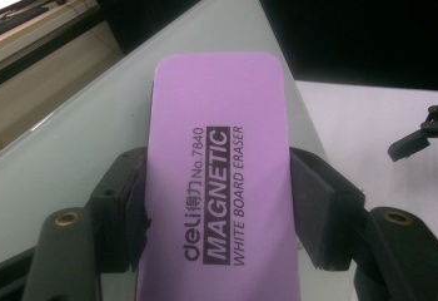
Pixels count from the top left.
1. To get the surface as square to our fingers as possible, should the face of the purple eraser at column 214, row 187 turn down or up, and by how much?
Turn it down by 32 degrees
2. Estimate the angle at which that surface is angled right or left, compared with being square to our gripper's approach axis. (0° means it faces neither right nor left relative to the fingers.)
Right by 1 degree
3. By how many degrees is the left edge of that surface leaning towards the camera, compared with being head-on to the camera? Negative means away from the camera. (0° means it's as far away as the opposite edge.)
6
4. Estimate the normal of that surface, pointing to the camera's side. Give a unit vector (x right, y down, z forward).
(0.12, -0.25, -0.96)
